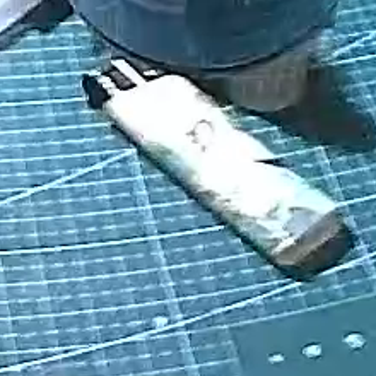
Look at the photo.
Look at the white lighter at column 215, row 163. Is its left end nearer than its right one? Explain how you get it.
Ends: left column 103, row 60; right column 333, row 259
Axis, right to left (right, down, forward): x=-0.66, y=-0.67, z=0.34
Result: no

